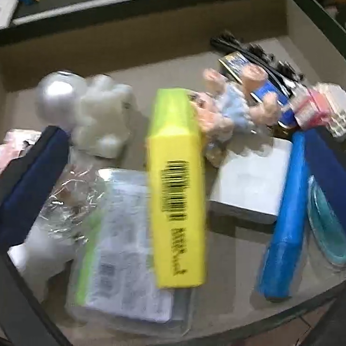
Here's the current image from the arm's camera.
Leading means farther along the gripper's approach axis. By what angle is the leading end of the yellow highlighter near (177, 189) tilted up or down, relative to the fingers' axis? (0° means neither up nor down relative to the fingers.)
Up by 36°
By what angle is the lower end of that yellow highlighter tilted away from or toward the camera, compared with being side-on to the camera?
Toward by 11°
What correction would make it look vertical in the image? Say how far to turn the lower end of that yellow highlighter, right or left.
Turn it left by 2°
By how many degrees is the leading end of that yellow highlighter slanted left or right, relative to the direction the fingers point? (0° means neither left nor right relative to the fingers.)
Left by 2°
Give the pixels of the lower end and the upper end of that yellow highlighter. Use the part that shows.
(181, 289) and (174, 88)
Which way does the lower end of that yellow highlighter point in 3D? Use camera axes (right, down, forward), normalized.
[0.02, 0.97, -0.23]
